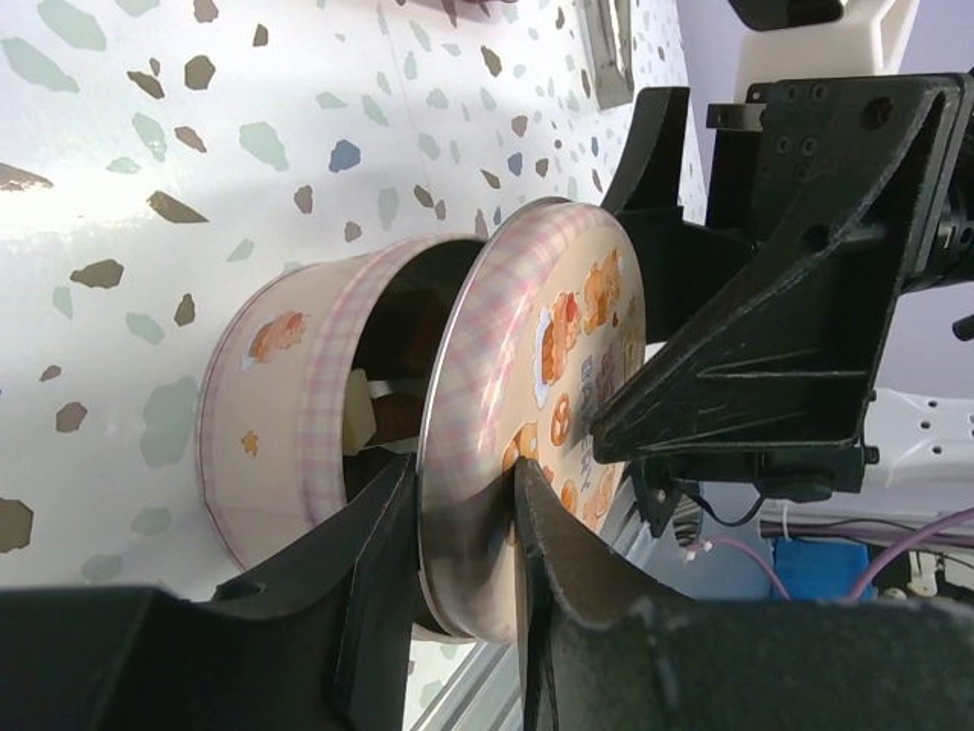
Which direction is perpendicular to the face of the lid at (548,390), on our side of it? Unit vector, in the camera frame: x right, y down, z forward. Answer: (0.86, 0.16, -0.48)
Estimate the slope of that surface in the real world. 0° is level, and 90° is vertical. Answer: 15°
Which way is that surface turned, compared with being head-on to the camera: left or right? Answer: Right
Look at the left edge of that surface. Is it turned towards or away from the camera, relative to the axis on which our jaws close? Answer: Towards the camera
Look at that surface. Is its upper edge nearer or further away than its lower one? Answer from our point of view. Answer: Nearer
